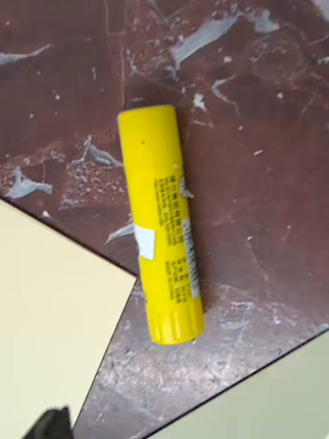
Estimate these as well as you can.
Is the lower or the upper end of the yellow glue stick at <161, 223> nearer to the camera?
upper
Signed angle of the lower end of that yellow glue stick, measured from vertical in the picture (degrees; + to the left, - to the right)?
-8
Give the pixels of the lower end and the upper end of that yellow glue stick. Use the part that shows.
<178, 343> and <145, 107>
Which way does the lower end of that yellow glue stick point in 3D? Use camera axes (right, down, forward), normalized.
[0.15, 0.98, 0.15]
